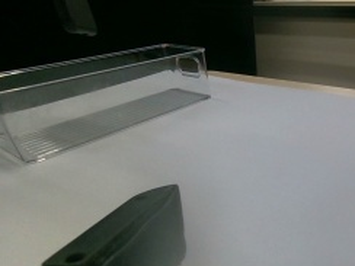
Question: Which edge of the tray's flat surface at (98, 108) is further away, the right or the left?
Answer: the right edge

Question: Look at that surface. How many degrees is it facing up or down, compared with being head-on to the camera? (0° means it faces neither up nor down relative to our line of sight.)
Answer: 11 deg down

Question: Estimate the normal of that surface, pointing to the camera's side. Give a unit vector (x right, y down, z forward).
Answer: x=0.60, y=0.22, z=-0.77

